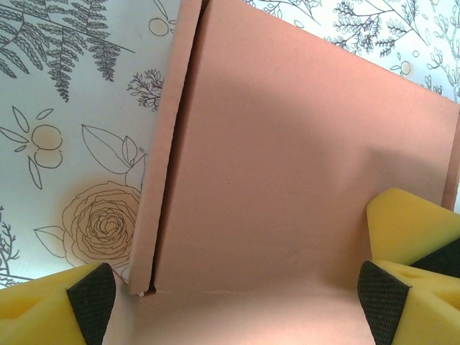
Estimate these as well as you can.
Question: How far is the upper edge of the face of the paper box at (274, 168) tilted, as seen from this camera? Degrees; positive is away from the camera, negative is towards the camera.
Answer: -5

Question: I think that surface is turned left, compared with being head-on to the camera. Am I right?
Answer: no

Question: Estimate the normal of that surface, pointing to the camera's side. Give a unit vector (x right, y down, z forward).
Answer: (0.35, 0.08, -0.93)

